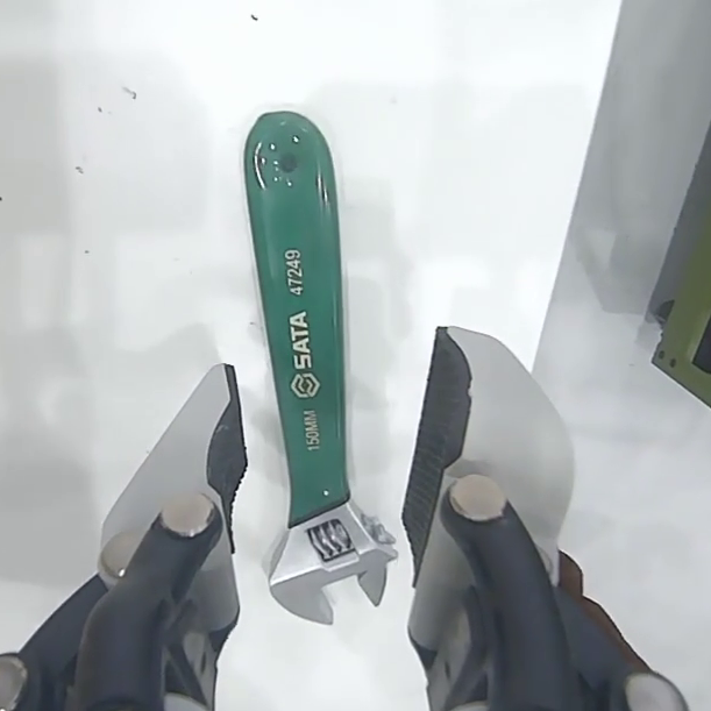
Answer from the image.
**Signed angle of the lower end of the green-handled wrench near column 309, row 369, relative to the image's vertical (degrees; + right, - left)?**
6

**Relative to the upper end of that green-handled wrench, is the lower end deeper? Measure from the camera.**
Yep.

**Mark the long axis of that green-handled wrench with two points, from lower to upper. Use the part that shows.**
column 335, row 622 and column 282, row 111

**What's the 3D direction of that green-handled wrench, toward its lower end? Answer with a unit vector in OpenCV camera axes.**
x=0.06, y=0.92, z=0.39

